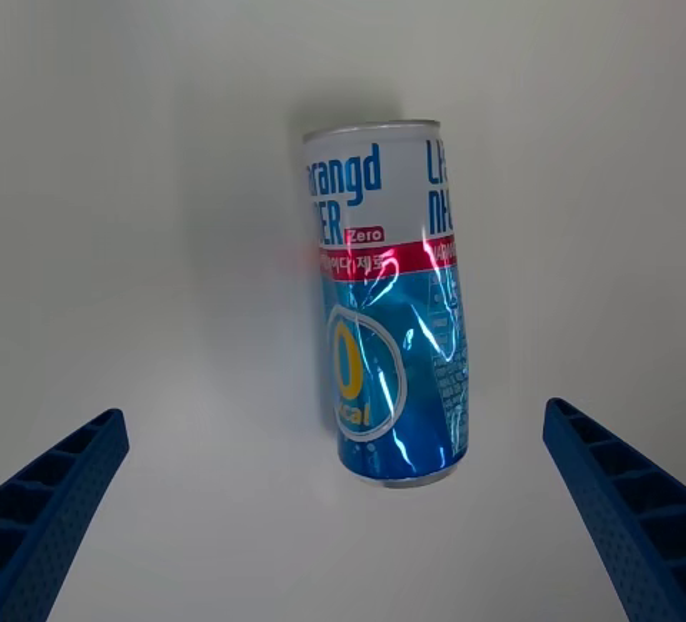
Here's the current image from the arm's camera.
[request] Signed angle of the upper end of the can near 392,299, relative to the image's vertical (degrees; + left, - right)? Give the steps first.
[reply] Ends: upper 372,123; lower 411,484
Result: 6
